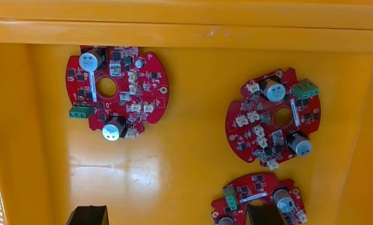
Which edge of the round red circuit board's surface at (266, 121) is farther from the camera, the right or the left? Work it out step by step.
Normal (right, down, forward): [0.20, 0.39, -0.90]
Result: Right.
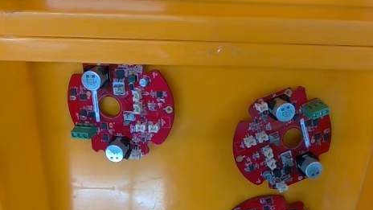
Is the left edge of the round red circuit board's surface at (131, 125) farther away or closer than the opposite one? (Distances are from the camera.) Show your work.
Normal (right, down, forward): [-0.16, 0.34, -0.93]
Result: Farther away.
